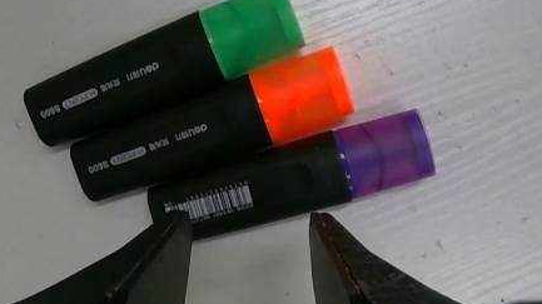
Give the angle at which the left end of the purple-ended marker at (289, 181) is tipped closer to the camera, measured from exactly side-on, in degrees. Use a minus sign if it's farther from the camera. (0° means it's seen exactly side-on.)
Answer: -3
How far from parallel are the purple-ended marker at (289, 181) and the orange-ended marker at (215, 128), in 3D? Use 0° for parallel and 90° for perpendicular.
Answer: 3°
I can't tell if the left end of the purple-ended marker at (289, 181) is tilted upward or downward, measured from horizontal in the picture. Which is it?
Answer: down
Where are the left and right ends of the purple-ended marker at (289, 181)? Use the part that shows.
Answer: (153, 222) and (428, 138)
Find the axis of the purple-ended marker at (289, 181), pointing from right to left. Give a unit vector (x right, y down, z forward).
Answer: x=-0.95, y=0.30, z=0.07
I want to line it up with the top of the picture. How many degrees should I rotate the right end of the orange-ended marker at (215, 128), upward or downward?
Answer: turn it 21° down
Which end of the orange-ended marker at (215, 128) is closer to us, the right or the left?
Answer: right
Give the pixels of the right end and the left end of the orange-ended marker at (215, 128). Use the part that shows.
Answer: (346, 79) and (78, 180)
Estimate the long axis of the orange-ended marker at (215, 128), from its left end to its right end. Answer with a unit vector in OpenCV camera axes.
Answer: x=0.94, y=-0.34, z=-0.07
